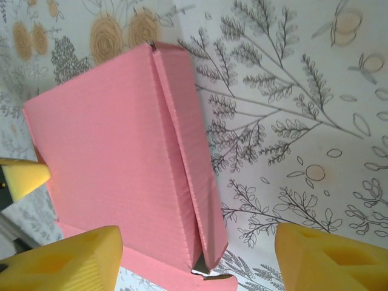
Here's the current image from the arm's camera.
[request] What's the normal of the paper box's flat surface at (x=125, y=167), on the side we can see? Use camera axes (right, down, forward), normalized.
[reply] x=-0.60, y=0.26, z=-0.75
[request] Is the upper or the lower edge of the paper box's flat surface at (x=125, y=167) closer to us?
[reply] Upper.
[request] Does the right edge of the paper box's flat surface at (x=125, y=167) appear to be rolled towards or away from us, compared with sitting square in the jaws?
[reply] Towards.
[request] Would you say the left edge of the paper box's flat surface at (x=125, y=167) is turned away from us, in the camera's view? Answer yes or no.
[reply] Yes.
